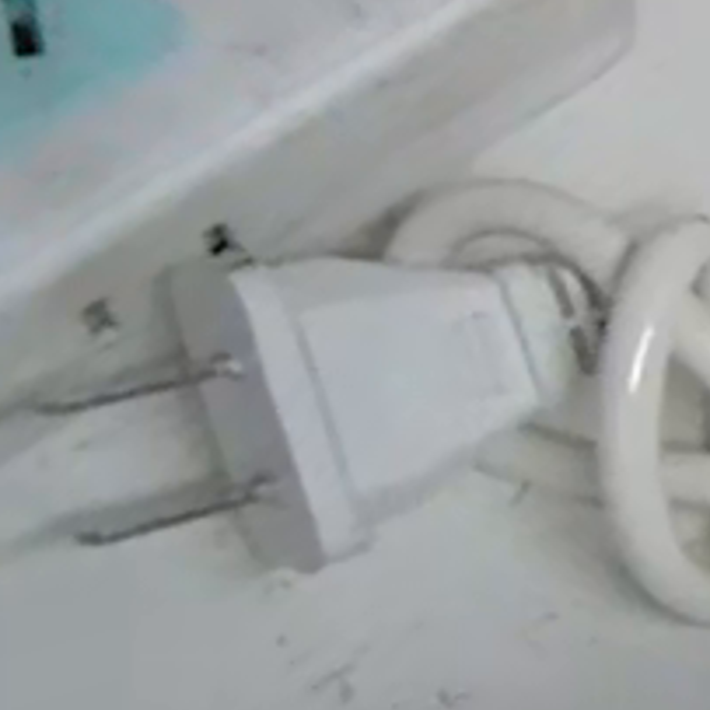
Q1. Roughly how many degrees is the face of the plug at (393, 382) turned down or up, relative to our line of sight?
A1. Up by 3 deg.

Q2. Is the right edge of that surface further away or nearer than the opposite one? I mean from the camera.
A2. Further away.

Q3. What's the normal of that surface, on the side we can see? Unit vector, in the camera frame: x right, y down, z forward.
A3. (0.31, -0.06, -0.95)

